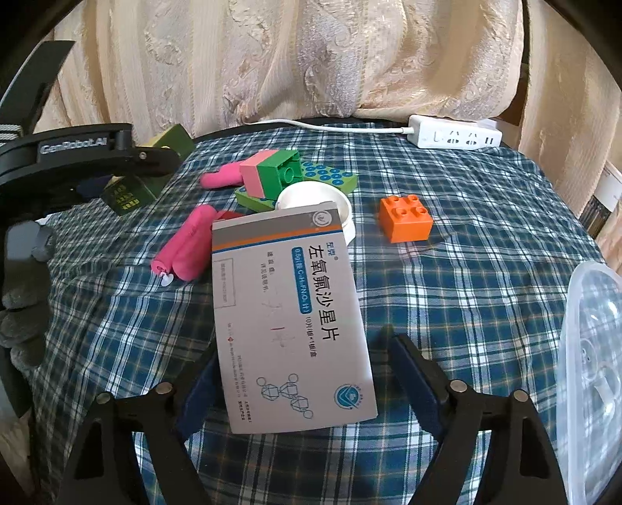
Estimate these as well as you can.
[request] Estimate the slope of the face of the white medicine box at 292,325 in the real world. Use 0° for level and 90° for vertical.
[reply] 21°
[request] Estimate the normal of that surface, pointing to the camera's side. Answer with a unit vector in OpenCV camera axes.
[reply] [-0.03, -0.38, -0.93]
